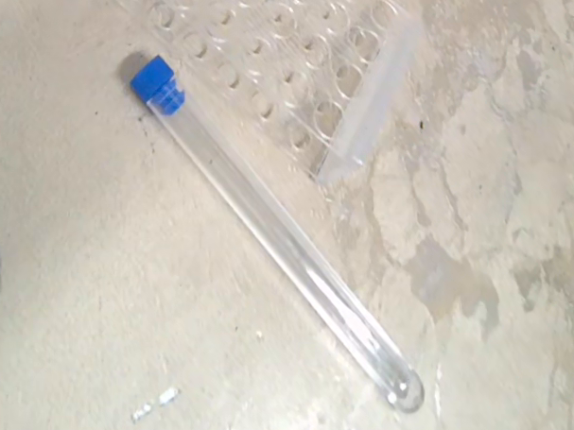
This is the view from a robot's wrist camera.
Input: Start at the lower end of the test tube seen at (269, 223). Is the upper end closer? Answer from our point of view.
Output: yes
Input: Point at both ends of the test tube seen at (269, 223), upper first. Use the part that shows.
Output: (139, 71) and (421, 404)
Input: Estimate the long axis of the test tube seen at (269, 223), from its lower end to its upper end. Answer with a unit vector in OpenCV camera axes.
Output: x=-0.68, y=-0.69, z=-0.24
